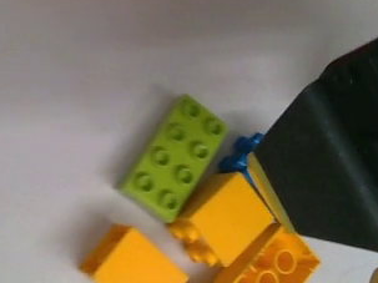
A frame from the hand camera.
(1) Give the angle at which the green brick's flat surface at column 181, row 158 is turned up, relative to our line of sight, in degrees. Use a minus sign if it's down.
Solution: 7
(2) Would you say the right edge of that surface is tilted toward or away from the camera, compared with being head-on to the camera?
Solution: away
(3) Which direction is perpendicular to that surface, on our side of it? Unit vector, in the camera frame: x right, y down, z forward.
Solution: (0.40, -0.14, -0.90)
